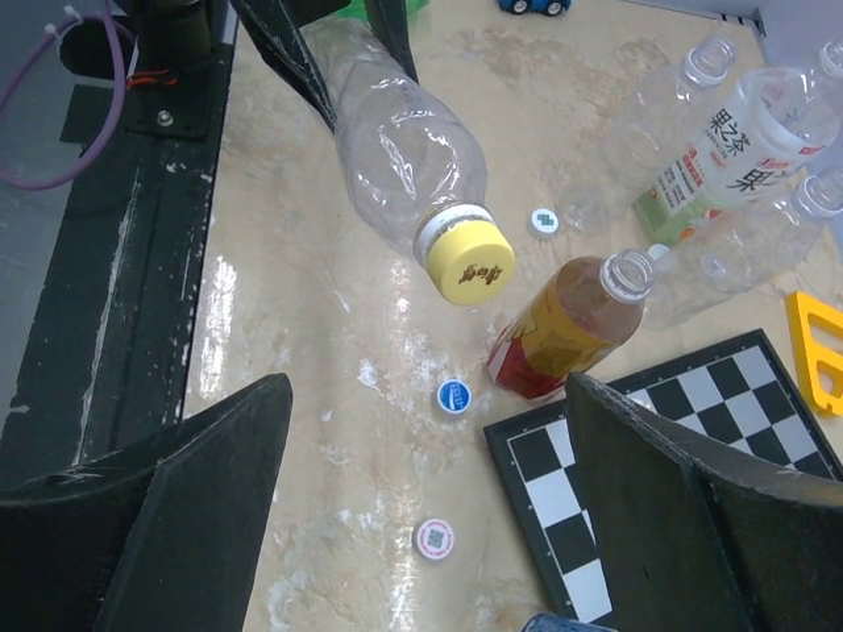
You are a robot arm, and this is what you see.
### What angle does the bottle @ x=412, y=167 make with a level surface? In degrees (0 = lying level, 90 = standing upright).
13°.

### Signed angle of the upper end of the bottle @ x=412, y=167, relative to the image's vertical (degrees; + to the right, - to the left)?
-30

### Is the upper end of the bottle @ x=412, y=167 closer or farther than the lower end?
Farther.

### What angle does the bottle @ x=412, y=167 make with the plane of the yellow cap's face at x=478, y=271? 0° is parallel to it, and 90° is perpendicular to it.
76°.

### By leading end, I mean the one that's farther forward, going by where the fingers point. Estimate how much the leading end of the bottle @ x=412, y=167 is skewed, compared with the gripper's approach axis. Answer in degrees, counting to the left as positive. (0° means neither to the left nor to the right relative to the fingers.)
23

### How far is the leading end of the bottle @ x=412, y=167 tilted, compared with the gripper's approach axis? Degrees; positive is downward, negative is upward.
-8

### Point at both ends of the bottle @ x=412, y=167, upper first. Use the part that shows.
x=323, y=14 and x=488, y=298

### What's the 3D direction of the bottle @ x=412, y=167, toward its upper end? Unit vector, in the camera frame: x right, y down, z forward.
[-0.38, -0.78, 0.50]

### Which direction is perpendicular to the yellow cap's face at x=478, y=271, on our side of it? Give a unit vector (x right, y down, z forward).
[0.34, 0.63, -0.70]

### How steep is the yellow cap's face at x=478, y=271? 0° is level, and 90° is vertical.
63°.

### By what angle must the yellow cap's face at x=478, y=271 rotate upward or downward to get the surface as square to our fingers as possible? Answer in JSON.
{"turn": "down", "degrees": 7}

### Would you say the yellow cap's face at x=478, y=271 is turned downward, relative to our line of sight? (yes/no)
Yes.

